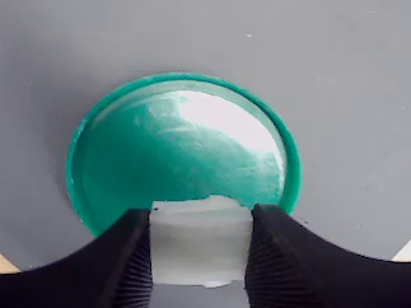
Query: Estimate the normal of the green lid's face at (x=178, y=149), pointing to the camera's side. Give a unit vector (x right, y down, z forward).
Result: x=0.07, y=0.26, z=-0.96
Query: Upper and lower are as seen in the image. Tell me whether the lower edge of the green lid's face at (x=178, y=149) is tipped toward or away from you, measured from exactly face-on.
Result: Away.
